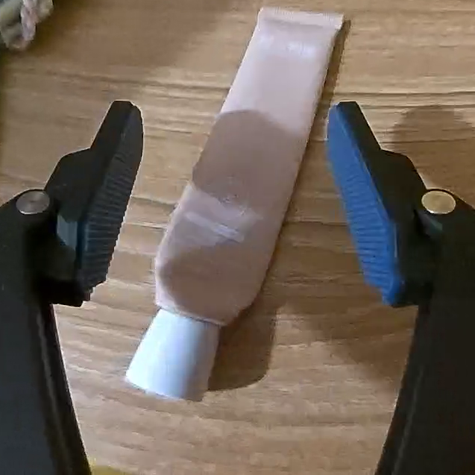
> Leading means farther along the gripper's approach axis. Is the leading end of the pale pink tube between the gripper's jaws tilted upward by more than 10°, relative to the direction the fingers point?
Yes
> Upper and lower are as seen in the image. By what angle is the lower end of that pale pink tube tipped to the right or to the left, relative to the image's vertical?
Left by 20°
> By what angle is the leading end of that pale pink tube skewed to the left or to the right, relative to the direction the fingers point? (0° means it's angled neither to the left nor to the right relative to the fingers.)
Right by 22°
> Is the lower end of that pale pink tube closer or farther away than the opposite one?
Closer
